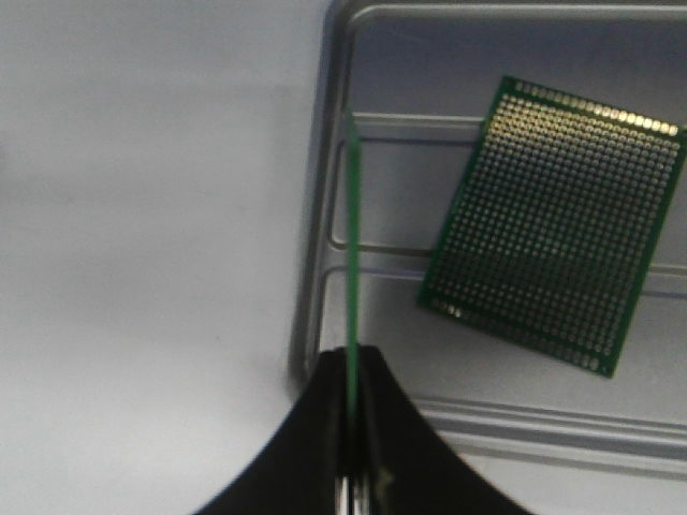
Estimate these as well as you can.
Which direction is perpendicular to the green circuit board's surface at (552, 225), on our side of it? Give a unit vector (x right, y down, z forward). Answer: x=-0.13, y=-0.16, z=-0.98
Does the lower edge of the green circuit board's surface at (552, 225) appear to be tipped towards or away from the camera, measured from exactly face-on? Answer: towards
